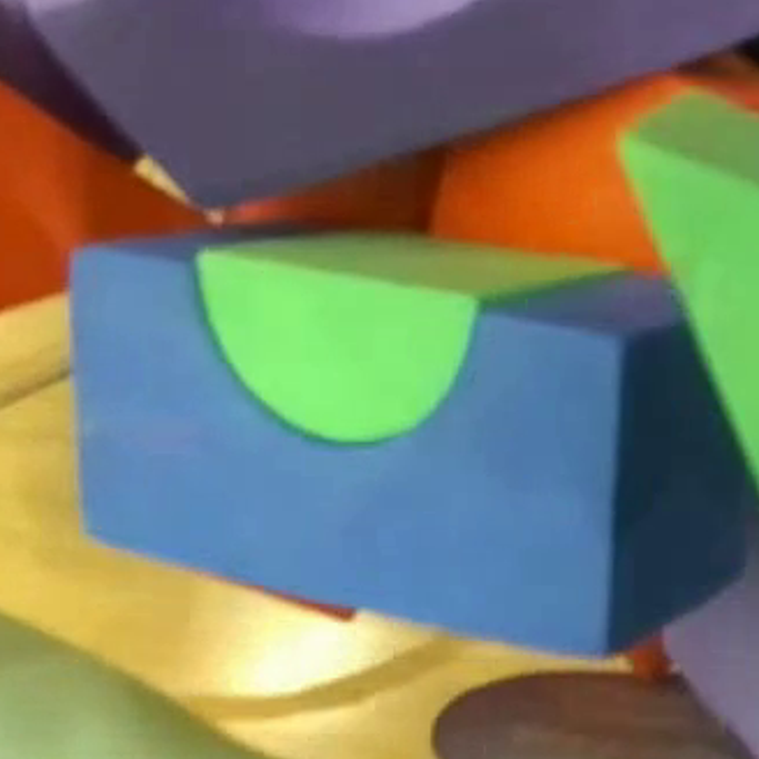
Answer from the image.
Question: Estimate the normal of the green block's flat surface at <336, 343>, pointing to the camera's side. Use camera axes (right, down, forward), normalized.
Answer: [-0.46, 0.21, -0.86]

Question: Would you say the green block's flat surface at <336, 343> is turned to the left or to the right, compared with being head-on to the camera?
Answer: to the left

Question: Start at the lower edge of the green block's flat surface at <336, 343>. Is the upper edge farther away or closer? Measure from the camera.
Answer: closer

